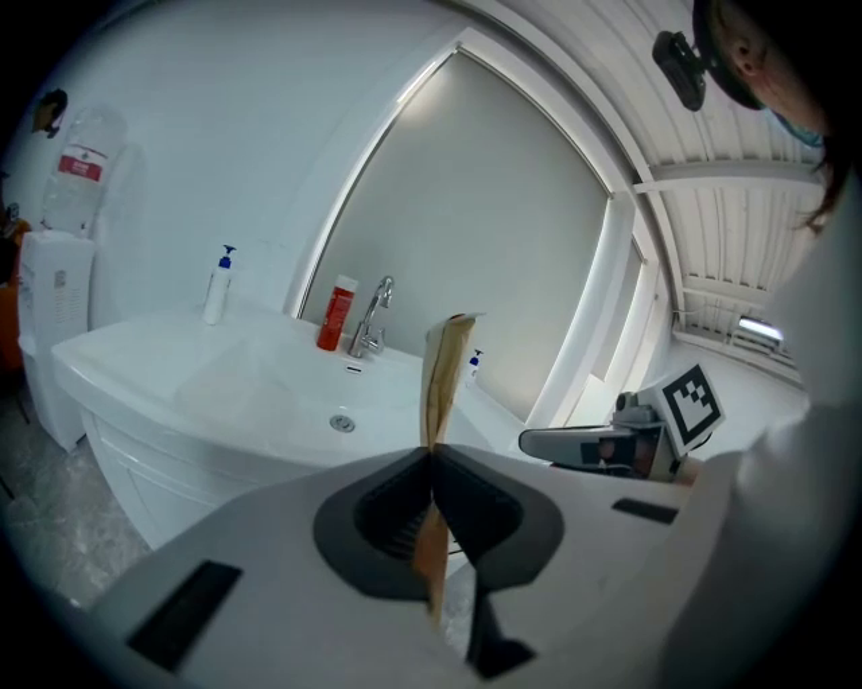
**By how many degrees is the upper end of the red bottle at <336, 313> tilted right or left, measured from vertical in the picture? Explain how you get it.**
Ends: upper <349, 278>; lower <325, 349>
Result: 19 degrees right

